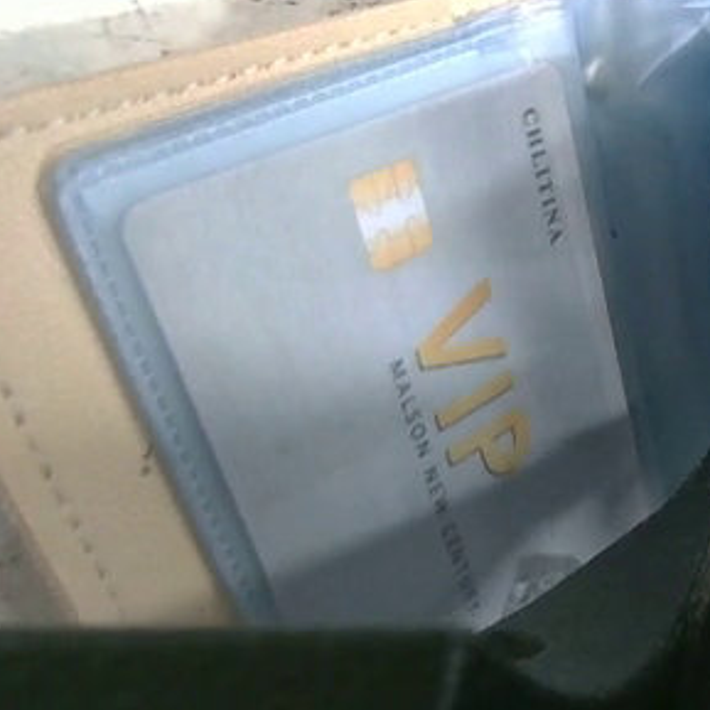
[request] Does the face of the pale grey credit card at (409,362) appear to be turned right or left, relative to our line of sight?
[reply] right
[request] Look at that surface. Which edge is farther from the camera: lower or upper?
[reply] the lower edge
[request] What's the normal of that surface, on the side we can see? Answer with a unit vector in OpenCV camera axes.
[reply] x=0.50, y=0.15, z=-0.85
